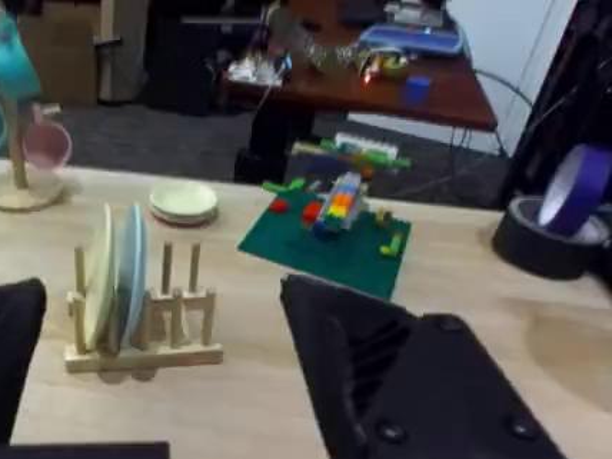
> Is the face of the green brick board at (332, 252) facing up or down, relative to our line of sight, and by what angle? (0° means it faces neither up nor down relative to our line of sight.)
up by 55 deg
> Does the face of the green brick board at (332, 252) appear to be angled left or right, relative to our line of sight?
right
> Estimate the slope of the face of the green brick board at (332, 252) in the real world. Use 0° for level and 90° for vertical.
1 deg
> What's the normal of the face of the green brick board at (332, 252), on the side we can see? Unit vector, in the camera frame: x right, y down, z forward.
x=0.20, y=-0.82, z=-0.53
